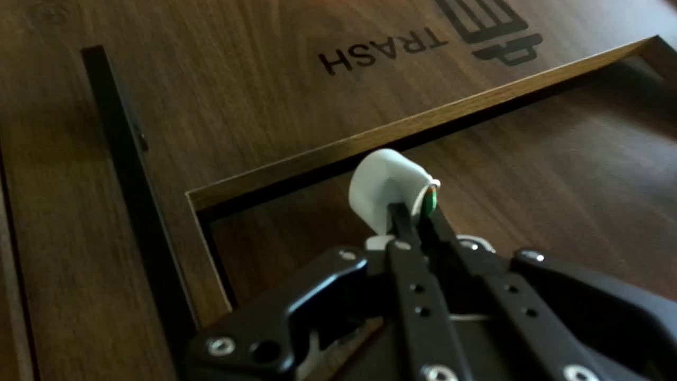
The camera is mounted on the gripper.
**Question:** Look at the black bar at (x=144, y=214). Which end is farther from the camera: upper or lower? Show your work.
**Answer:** Ends: upper (x=90, y=46); lower (x=194, y=372)
Axis, lower to upper (right, down, forward): x=-0.44, y=-0.83, z=0.35
Result: Upper.

